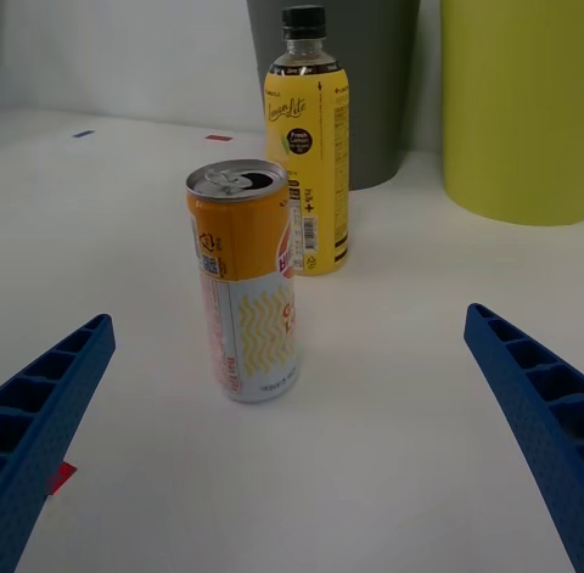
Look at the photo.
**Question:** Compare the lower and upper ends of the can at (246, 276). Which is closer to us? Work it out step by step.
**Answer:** Ends: upper (236, 159); lower (257, 401)
Axis, lower to upper (right, down, forward): [-0.04, -0.83, -0.56]
Result: Upper

